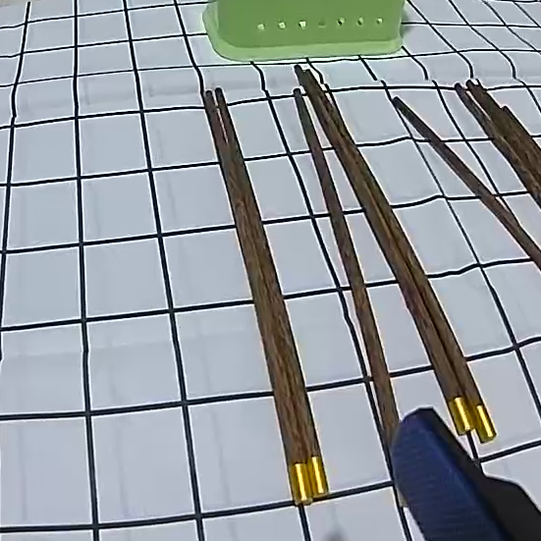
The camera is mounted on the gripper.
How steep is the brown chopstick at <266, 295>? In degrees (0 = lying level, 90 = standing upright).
1°

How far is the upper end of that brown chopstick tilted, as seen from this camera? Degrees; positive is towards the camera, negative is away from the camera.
-38

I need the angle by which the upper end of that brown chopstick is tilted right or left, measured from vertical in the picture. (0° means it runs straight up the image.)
14° left

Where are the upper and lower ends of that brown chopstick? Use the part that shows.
<210, 90> and <313, 502>

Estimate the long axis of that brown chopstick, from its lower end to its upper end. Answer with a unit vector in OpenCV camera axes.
(-0.21, -0.79, 0.58)

